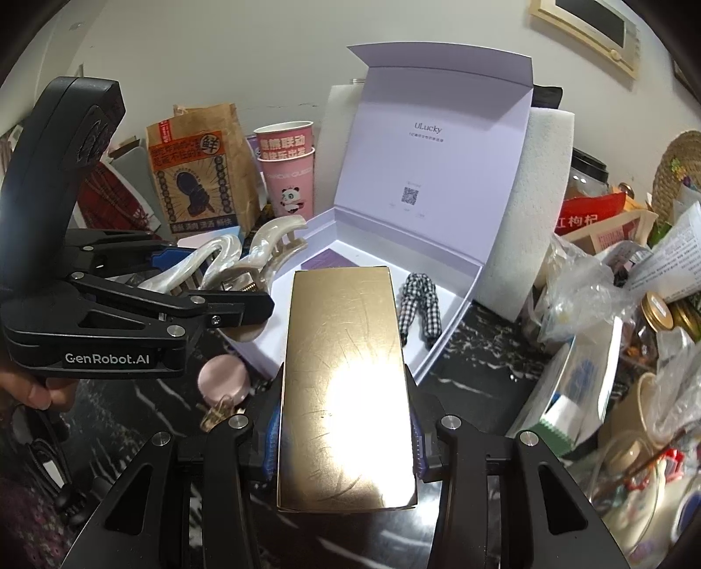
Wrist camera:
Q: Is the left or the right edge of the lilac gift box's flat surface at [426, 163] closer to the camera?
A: The right edge
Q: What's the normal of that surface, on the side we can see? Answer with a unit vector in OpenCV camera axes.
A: [-0.59, 0.20, -0.78]
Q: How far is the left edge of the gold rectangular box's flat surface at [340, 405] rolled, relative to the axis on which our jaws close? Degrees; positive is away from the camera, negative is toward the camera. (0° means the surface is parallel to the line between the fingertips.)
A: 3
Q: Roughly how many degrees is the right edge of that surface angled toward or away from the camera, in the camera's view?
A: Toward the camera by 4 deg
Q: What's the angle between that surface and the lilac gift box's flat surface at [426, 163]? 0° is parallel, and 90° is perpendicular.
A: 60 deg
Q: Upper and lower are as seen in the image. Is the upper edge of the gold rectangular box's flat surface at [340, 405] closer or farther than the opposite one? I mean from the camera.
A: Farther
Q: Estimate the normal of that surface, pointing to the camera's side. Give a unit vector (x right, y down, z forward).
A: [-0.03, -0.63, -0.78]
